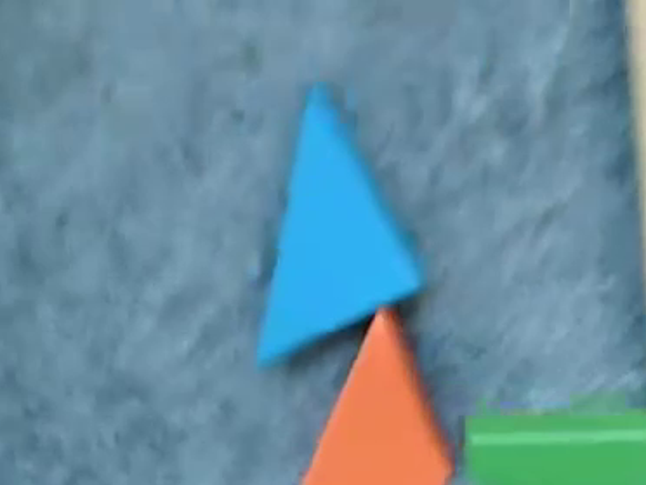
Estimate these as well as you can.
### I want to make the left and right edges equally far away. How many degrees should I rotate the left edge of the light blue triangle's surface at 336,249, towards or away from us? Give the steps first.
Normal (right, down, forward): (-0.29, 0.25, -0.93)
Result: Turn it towards us by 16 degrees

